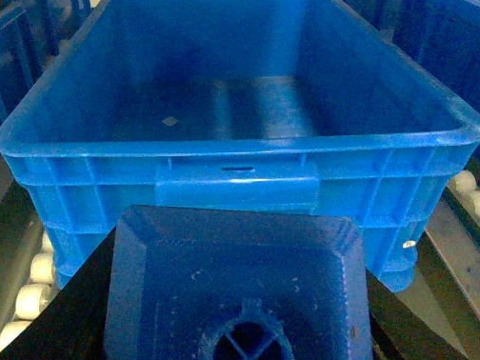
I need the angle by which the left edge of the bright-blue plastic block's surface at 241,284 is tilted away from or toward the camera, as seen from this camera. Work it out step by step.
Normal (right, down, forward): (0.10, -0.15, -0.98)
Result: 6 degrees toward the camera
